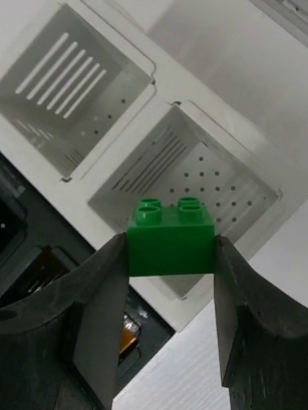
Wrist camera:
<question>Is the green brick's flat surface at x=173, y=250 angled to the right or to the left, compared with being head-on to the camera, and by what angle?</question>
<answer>0 deg</answer>
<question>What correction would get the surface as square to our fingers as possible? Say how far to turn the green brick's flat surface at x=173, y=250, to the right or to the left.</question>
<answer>turn it 3 deg to the left</answer>
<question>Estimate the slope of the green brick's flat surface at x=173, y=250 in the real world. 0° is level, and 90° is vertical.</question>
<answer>18 deg</answer>
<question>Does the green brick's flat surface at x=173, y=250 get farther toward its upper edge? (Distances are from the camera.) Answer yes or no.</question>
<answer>no</answer>
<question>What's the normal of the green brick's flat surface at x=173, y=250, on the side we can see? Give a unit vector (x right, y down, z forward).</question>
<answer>(-0.05, 0.19, -0.98)</answer>
